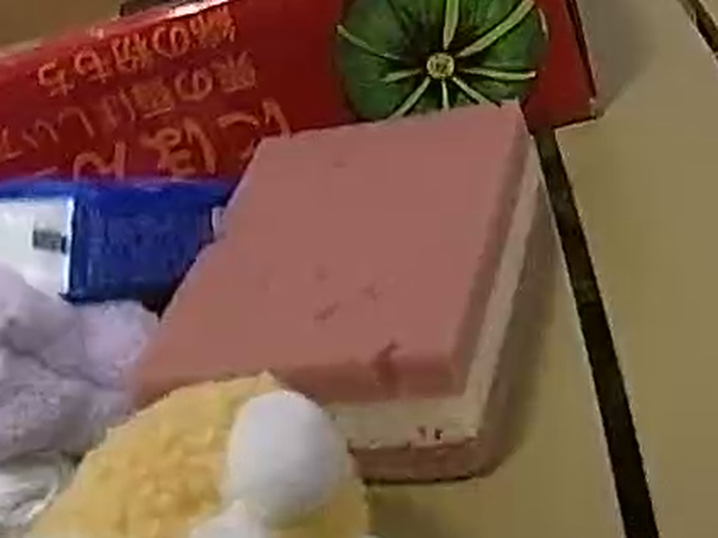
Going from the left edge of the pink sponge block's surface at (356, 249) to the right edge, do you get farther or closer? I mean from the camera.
Closer.
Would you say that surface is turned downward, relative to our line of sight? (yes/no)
No.
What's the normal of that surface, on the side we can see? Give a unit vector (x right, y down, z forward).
[-0.29, -0.80, -0.53]
